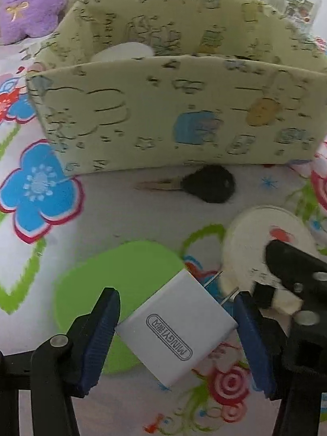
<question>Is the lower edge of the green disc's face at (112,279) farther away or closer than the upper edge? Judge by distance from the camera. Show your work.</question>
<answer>Normal (right, down, forward): (0.03, -0.40, -0.92)
Result: Closer</answer>
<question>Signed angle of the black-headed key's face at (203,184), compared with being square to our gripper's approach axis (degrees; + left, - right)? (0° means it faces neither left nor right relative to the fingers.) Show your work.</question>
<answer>Normal (right, down, forward): (-0.03, -0.29, -0.96)
Fingers: (0.03, -0.22, 0.98)
Result: 0</answer>
